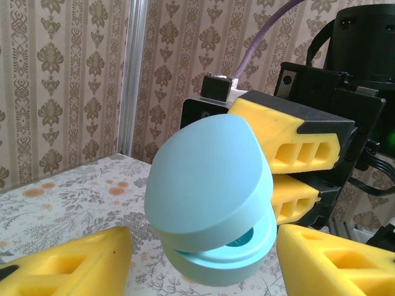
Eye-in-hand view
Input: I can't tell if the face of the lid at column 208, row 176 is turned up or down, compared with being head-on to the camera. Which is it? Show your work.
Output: Normal (right, down, forward): [-0.41, -0.59, -0.69]
Result: Up.
